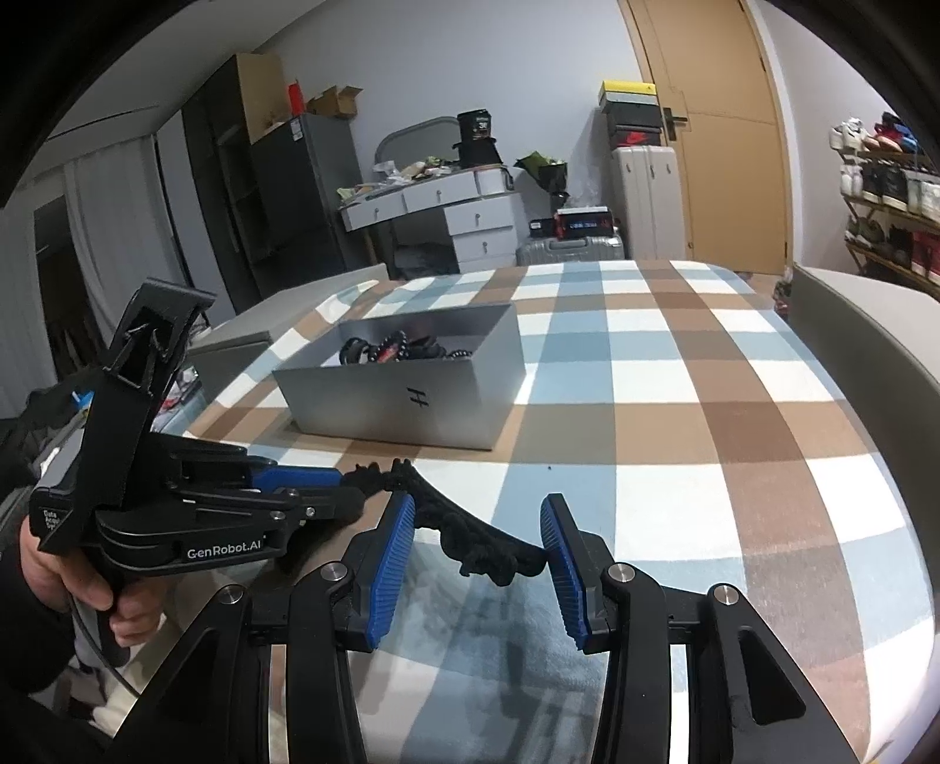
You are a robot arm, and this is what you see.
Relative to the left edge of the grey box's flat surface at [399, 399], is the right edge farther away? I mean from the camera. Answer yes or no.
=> No.
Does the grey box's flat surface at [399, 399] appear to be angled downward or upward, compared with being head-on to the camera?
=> Down.
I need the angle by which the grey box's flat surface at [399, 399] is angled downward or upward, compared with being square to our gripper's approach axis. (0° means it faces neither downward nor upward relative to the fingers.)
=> Down by 22°.
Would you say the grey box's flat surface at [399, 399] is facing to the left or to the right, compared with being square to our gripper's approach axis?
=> Left.
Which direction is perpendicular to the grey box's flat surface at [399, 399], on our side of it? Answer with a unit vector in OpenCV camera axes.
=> x=-0.32, y=0.51, z=-0.80
